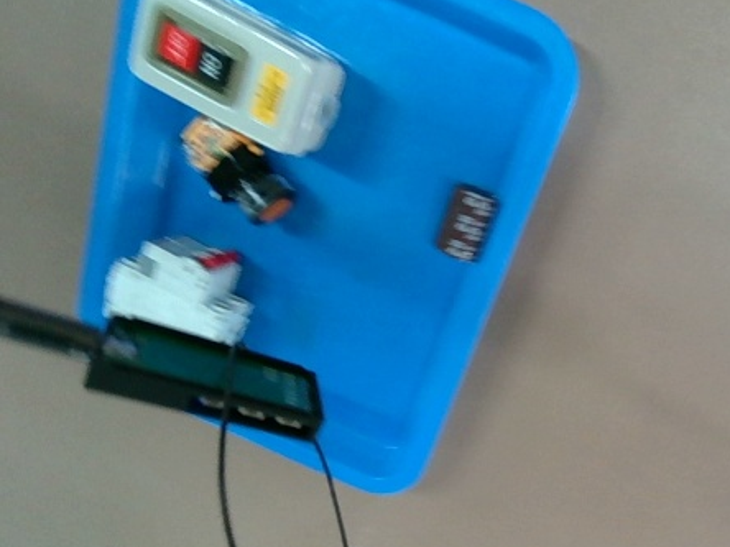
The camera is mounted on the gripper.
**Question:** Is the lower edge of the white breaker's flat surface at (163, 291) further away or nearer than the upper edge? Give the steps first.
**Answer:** Normal (right, down, forward): [-0.32, 0.21, -0.92]
Result: Further away.

